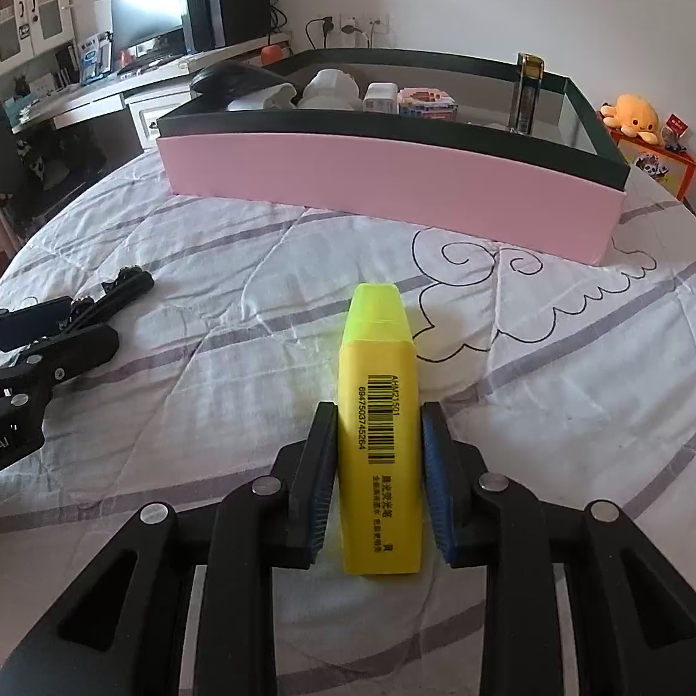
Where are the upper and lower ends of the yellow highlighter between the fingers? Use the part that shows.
(379, 283) and (379, 574)
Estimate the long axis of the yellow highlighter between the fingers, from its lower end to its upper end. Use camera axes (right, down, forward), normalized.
[0.04, -0.87, 0.49]
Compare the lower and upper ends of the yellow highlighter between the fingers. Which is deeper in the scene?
The upper end.
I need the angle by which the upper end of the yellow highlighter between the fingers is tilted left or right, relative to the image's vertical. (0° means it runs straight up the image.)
0°.
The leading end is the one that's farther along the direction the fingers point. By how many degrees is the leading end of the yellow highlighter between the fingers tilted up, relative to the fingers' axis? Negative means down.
42
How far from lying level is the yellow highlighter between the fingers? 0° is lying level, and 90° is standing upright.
7°.
